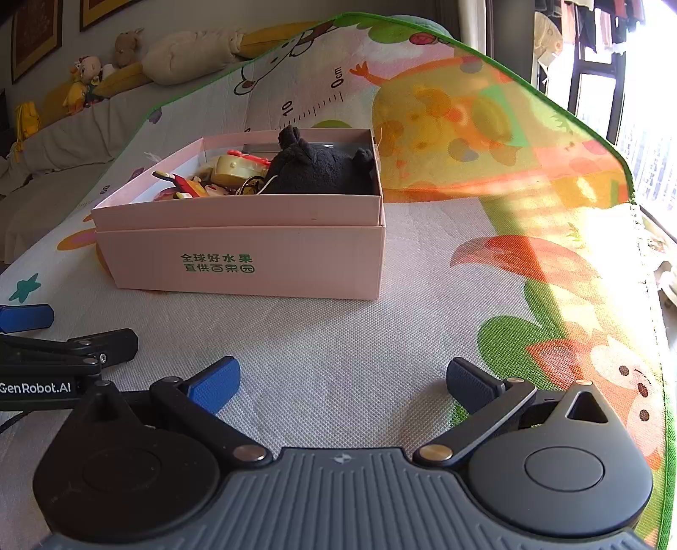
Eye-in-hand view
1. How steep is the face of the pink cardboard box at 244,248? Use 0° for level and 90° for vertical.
86 degrees
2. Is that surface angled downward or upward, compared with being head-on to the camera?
down
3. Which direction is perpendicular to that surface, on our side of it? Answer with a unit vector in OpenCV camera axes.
x=-0.06, y=0.54, z=-0.84
